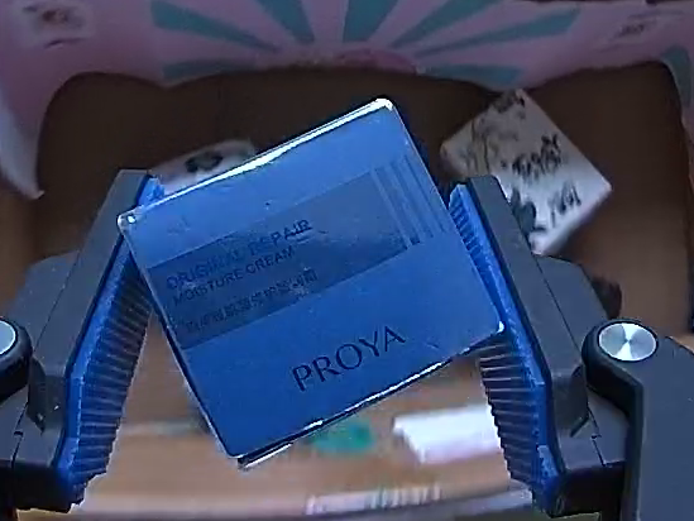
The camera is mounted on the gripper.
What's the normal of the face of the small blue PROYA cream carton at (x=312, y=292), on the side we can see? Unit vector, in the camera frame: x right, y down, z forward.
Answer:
[0.07, 0.00, -1.00]
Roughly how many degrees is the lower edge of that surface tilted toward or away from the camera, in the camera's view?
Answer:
away from the camera by 2 degrees
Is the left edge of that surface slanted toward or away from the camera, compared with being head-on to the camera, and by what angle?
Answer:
toward the camera by 2 degrees
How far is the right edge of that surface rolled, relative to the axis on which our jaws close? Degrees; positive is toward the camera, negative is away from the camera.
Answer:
0
